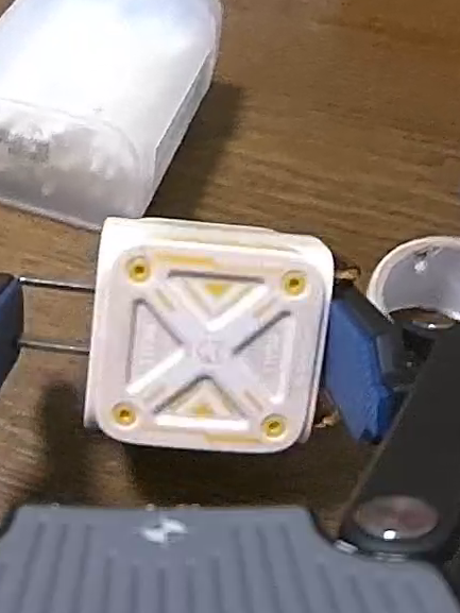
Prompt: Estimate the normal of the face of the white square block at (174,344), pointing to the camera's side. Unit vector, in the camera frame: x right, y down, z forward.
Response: (0.04, 0.26, -0.96)

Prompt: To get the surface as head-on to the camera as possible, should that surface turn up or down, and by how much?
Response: Turn it up by 18°.

